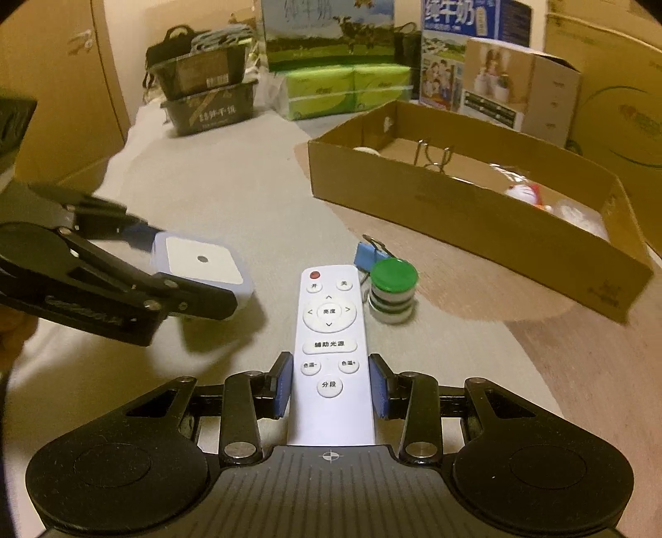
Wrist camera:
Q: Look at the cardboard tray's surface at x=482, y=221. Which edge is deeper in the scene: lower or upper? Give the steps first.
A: Normal (right, down, forward): (-0.55, 0.63, -0.55)
Result: lower
